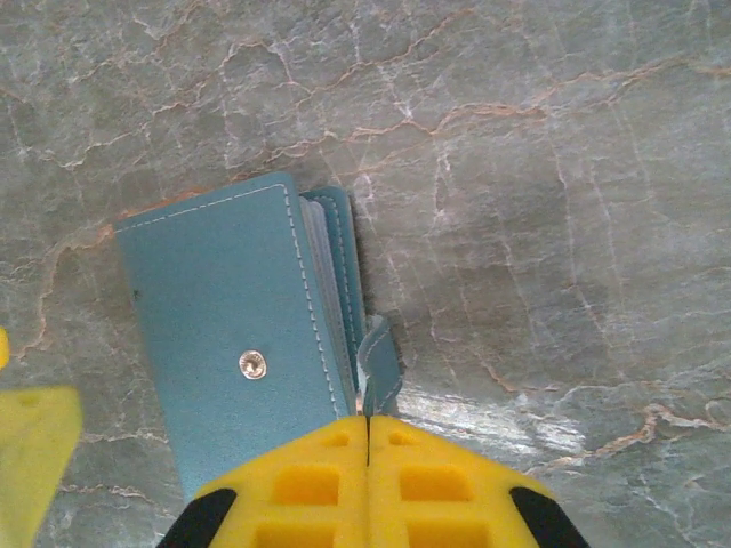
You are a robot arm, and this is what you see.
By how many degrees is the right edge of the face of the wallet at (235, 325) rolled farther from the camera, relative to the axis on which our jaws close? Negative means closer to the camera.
-17

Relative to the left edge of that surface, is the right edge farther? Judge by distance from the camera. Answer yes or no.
no

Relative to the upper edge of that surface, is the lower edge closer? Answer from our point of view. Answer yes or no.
no

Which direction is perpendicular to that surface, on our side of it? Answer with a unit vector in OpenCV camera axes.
x=-0.31, y=0.14, z=-0.94

